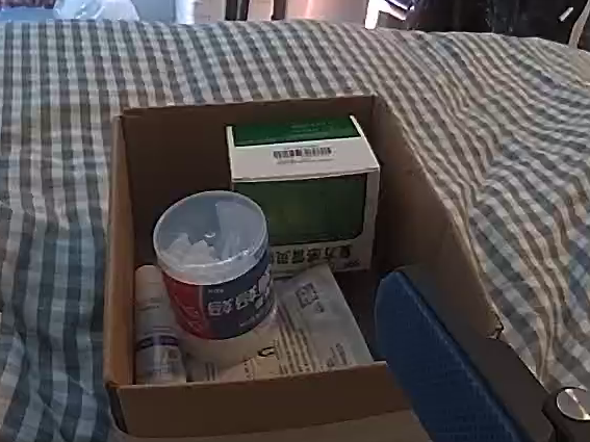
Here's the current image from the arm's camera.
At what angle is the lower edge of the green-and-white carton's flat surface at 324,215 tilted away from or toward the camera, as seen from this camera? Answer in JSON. {"direction": "away", "degrees": 34}
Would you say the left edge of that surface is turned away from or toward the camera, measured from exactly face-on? Toward
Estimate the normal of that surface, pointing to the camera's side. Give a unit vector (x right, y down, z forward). (0.16, 0.56, -0.81)
